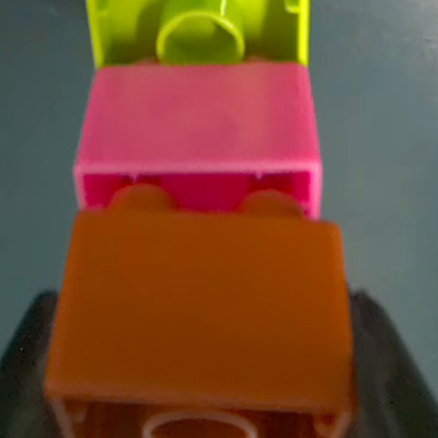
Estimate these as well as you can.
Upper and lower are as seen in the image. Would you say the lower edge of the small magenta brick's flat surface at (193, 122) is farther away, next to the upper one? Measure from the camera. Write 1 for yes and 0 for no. 0
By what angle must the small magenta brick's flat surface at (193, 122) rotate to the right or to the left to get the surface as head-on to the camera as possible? turn it 3 deg right
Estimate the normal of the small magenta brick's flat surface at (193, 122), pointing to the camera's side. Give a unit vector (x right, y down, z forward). [-0.01, -0.51, -0.86]
